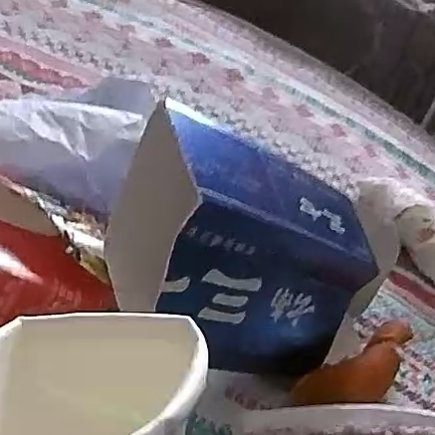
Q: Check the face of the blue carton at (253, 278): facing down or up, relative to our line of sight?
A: down
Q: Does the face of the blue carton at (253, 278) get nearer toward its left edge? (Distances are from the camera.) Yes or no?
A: yes
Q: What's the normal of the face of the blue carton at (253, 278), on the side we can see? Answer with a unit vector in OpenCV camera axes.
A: [0.58, 0.41, -0.71]
